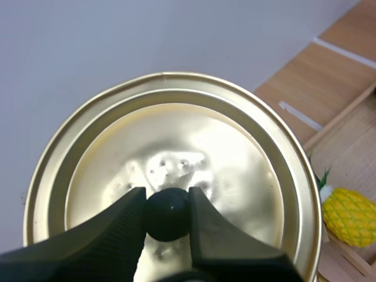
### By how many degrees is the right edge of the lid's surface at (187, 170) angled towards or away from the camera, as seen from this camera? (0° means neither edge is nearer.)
towards by 4 degrees

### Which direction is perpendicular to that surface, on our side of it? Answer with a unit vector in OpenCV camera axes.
x=-0.07, y=-0.20, z=-0.98

